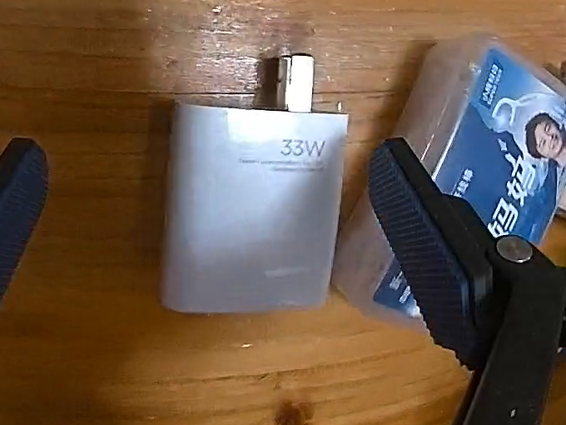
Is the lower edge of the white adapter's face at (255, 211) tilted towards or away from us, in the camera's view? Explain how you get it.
Normal (right, down, forward): (0.29, 0.27, -0.92)
Result: Away from us.
